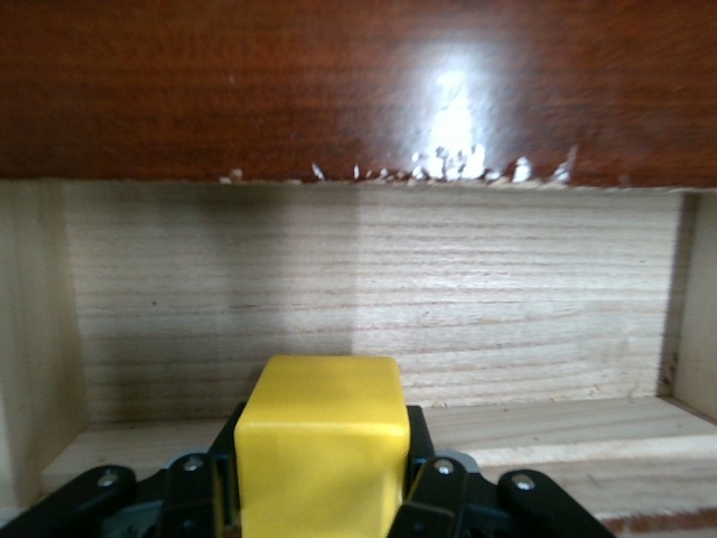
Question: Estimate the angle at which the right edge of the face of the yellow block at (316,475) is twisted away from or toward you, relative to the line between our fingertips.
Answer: 0 degrees

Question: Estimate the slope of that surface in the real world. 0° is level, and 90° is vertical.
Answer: 7 degrees

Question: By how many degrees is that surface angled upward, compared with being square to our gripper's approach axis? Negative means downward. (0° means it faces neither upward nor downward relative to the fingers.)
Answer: -5

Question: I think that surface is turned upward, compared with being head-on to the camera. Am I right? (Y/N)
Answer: N

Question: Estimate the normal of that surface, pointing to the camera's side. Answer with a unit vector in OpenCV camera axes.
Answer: [0.00, 0.20, -0.98]

